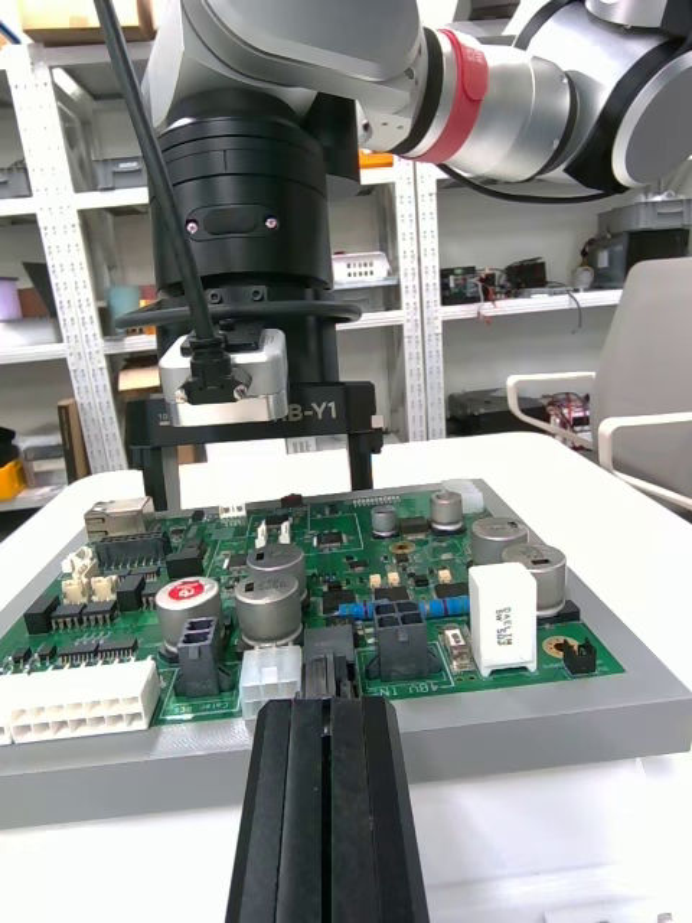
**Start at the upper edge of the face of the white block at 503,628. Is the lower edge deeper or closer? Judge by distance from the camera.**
Deeper.

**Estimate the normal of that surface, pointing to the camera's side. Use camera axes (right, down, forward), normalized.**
(-0.01, 0.17, -0.98)

